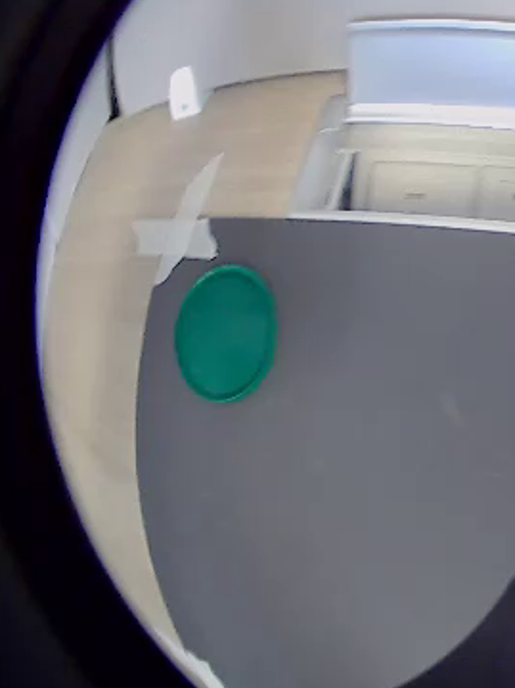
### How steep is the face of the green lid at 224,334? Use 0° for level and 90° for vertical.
1°

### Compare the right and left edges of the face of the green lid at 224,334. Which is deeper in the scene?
Left

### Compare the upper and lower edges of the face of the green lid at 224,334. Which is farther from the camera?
Upper

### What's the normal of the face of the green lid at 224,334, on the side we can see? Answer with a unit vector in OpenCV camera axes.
(-0.35, -0.31, -0.88)

